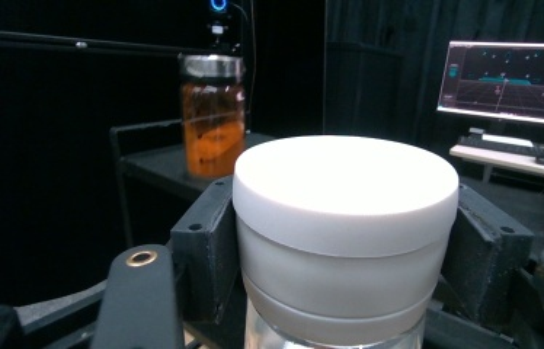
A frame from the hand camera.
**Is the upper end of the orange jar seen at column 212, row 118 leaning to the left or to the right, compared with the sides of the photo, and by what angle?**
to the left by 4°

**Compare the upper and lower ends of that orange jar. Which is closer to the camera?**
the upper end

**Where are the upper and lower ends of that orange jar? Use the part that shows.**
column 208, row 54 and column 217, row 179

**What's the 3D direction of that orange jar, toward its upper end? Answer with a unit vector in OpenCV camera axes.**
(-0.01, -0.94, -0.33)

